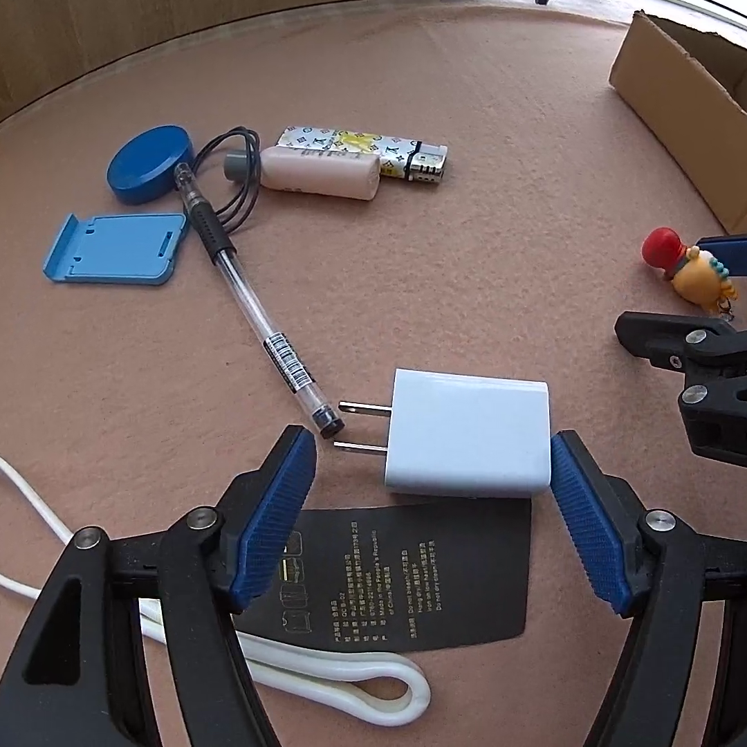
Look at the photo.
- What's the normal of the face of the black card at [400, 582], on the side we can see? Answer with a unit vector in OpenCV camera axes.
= (-0.03, -0.32, -0.95)
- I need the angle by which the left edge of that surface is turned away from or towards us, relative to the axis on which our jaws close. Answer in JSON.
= {"direction": "towards", "degrees": 5}
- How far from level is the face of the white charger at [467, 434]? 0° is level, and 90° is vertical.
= 1 deg
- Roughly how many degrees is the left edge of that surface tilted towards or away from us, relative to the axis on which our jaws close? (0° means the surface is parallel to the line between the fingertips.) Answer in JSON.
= {"direction": "towards", "degrees": 4}
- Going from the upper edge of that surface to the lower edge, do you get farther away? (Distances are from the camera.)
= nope
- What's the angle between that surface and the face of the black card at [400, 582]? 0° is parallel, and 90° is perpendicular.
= 3 deg
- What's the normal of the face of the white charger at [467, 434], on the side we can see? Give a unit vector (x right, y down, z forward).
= (-0.03, -0.37, -0.93)
